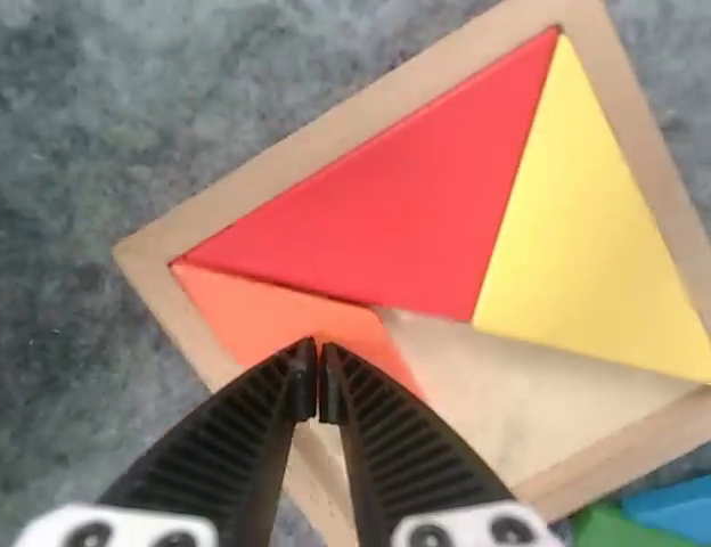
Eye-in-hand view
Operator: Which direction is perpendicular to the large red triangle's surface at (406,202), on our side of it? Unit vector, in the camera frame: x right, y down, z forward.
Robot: x=0.02, y=0.21, z=-0.98
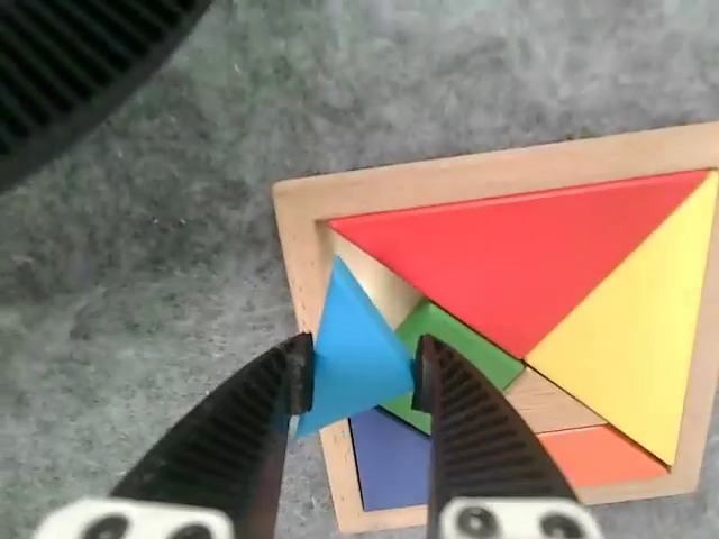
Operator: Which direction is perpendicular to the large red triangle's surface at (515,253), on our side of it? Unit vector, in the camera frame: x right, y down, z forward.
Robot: x=0.01, y=0.34, z=-0.94
